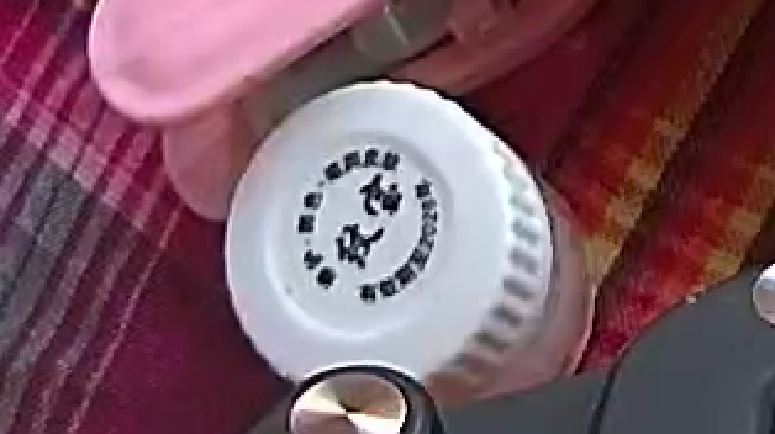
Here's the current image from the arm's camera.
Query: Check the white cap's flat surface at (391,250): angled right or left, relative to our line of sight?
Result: Left
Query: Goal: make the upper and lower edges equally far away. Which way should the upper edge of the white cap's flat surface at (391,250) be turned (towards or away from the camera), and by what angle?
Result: Turn it 19 deg towards the camera
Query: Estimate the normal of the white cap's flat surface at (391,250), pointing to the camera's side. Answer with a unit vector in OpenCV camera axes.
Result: x=-0.44, y=-0.32, z=-0.84
